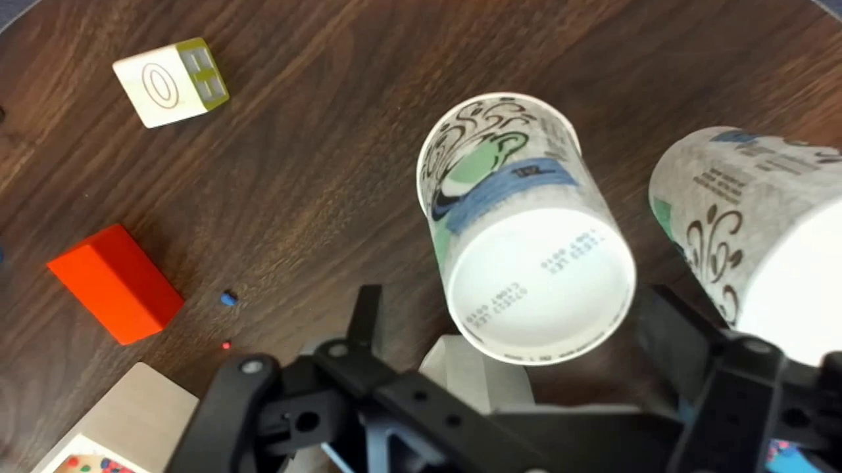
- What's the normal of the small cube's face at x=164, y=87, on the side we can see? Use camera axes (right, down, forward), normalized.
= (0.01, 0.46, -0.89)
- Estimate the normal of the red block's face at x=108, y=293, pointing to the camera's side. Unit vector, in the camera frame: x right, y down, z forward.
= (0.01, 0.42, -0.91)
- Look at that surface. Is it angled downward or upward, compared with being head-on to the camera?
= Down.
